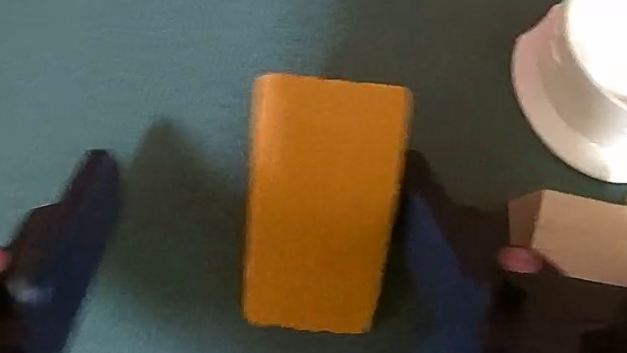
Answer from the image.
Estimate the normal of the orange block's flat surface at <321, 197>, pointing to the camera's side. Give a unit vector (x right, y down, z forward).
x=-0.05, y=0.26, z=-0.96
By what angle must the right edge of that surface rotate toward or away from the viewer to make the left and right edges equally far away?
turn it away from the viewer by 2 deg
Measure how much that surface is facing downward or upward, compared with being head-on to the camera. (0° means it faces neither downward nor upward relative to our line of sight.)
downward by 17 deg
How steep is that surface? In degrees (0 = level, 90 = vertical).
38 deg
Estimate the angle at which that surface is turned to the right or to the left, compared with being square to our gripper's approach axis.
to the left by 11 deg
